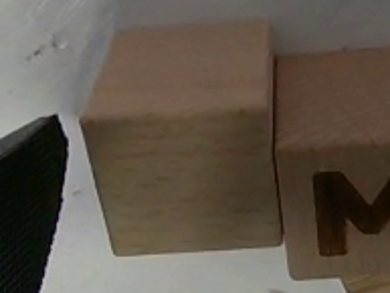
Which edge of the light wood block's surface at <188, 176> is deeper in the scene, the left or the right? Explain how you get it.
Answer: Normal (right, down, forward): (-0.16, 0.58, -0.80)
Result: left
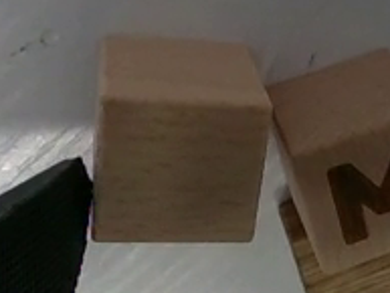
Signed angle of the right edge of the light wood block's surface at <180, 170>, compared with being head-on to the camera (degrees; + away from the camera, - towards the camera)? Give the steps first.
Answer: Normal (right, down, forward): (0.11, 0.44, -0.89)
Result: 6
